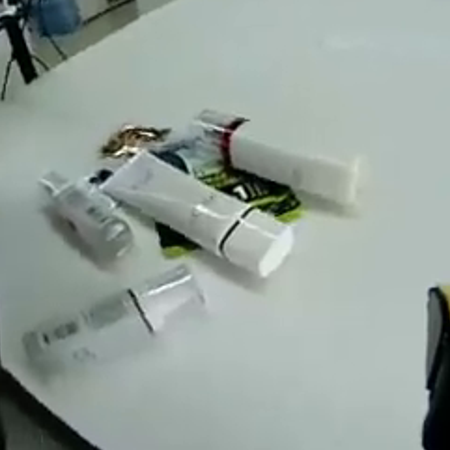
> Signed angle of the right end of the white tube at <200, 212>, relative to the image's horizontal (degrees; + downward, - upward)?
28
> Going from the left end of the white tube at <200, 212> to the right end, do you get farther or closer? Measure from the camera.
closer
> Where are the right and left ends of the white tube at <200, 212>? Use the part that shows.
<287, 257> and <114, 164>
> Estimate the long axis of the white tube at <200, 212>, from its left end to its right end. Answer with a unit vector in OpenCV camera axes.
[0.72, 0.38, -0.59]
